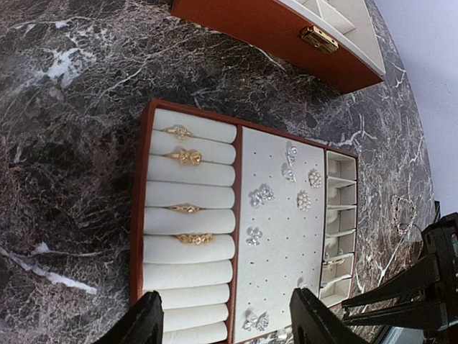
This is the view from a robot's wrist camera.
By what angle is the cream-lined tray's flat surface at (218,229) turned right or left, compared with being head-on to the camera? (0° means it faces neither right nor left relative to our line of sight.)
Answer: 28° right
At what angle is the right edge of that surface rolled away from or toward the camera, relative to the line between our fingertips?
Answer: 30° away
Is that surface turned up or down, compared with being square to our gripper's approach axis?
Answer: up
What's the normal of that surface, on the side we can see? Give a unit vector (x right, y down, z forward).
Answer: [0.51, -0.10, -0.85]
